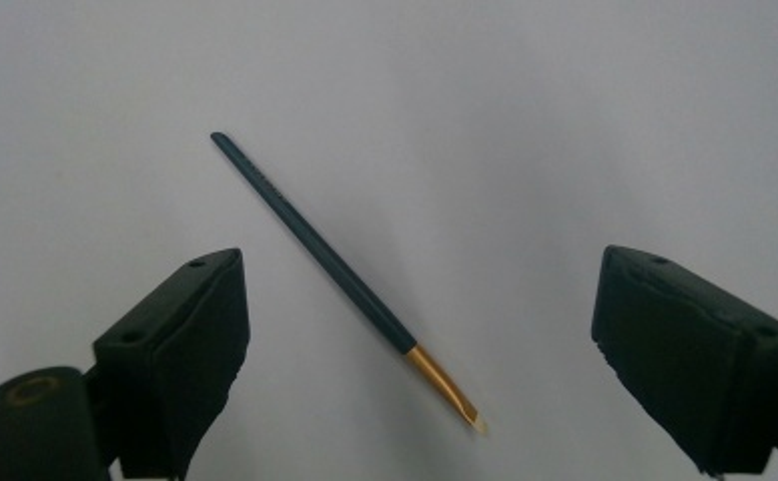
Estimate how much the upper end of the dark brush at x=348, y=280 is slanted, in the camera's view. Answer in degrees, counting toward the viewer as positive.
-2

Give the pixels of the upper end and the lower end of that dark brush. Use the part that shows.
x=214, y=132 and x=484, y=430

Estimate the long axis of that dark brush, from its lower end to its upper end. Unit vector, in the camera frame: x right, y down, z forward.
[-0.67, -0.74, 0.04]

